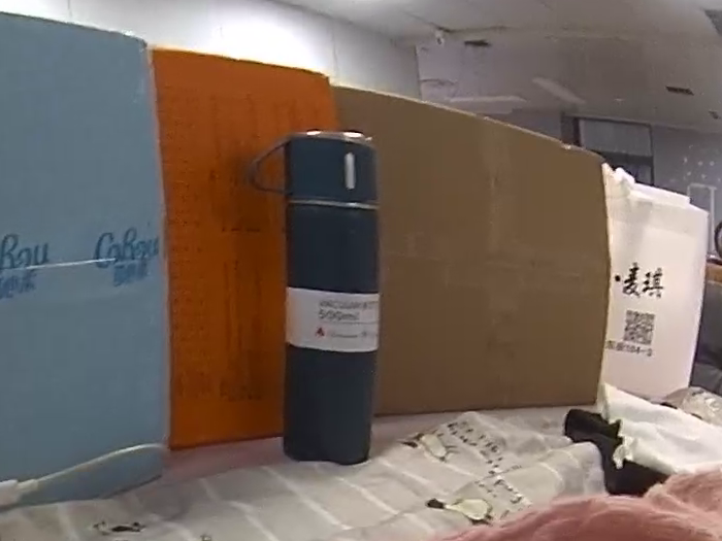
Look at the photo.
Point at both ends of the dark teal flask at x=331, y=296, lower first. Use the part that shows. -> x=328, y=462 and x=321, y=131
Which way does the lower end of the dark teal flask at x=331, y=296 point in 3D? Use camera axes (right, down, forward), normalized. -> [-0.02, 1.00, 0.04]
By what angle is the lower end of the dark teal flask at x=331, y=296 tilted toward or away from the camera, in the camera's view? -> away by 5 degrees
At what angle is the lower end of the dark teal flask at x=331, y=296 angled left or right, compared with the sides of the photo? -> right by 1 degree
